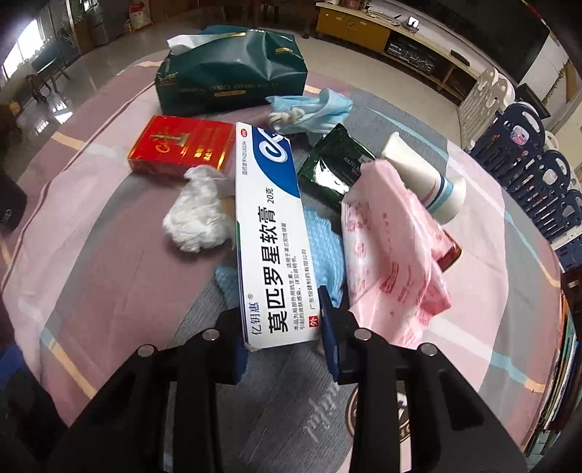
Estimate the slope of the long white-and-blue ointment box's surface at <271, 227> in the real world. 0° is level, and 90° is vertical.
24 deg
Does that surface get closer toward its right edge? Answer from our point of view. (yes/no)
no
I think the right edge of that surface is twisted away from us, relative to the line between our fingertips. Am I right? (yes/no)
yes
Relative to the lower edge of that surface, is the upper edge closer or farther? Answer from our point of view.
farther
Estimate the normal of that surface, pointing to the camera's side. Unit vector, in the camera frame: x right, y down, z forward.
(0.49, -0.42, -0.76)
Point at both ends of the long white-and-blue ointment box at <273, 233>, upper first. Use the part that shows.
<261, 119> and <288, 346>
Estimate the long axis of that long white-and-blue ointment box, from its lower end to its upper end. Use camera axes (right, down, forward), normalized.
(-0.14, -0.90, 0.41)
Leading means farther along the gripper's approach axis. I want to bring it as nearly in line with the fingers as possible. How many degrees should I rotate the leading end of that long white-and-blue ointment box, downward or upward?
turn it down by 51 deg
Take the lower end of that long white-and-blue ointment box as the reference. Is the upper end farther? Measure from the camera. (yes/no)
yes
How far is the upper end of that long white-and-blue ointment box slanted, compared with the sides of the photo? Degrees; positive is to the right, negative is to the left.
-7
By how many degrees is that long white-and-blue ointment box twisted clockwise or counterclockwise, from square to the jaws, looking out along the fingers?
CCW by 10 deg
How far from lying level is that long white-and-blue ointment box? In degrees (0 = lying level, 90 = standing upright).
4 deg
